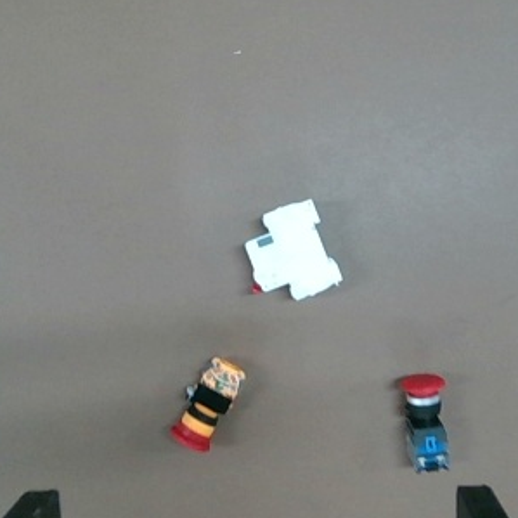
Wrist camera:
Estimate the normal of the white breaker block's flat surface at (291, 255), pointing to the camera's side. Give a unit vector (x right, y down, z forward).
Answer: x=-0.04, y=0.03, z=-1.00
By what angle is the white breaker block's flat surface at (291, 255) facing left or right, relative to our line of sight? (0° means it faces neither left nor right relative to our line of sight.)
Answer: 0 degrees
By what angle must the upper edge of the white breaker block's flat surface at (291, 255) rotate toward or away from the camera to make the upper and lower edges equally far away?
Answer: turn it away from the camera by 2 degrees
